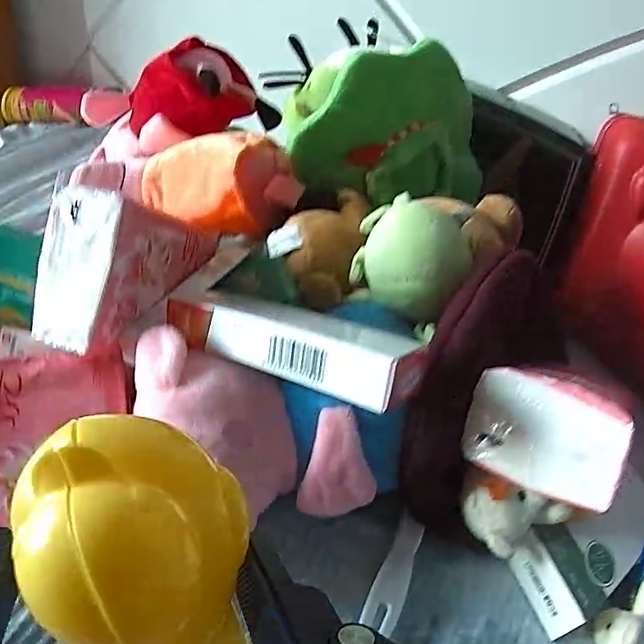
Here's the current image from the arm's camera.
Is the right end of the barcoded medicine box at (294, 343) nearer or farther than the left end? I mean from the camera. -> Nearer
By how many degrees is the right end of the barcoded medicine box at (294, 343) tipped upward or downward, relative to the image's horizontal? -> Down by 18 degrees
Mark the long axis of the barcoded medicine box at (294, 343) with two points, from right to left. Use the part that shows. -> (419, 386) and (166, 305)
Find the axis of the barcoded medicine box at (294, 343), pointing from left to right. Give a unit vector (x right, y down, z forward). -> [0.86, 0.23, -0.46]
